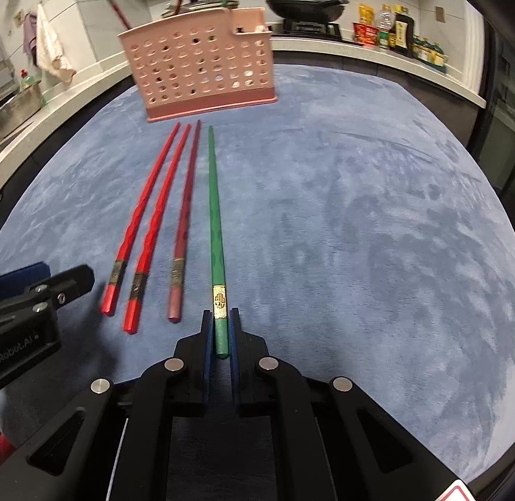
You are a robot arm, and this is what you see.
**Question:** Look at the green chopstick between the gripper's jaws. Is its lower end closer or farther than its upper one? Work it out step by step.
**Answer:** Ends: lower (x=223, y=359); upper (x=210, y=126)
Axis, upper to lower (right, down, forward): (0.14, 0.81, -0.57)
Result: closer

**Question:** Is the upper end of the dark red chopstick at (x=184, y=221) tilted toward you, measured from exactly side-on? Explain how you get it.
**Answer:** Ends: upper (x=199, y=121); lower (x=174, y=322)
Axis, lower to upper (right, down, forward): (-0.09, -0.82, 0.56)
Result: no

